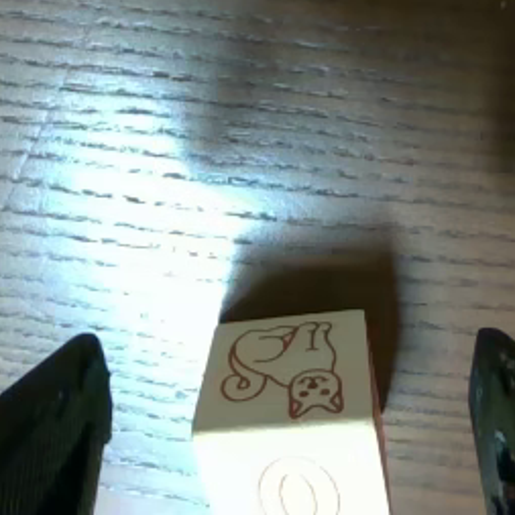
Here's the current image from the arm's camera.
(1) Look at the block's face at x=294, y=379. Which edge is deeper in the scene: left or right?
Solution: left
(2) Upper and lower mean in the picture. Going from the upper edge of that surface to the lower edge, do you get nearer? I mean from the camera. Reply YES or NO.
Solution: YES
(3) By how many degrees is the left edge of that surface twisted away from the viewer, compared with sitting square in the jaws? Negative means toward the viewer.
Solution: 9
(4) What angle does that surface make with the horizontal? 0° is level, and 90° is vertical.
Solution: 89 deg
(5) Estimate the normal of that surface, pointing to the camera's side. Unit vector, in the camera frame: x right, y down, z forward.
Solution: x=-0.17, y=-0.84, z=-0.51
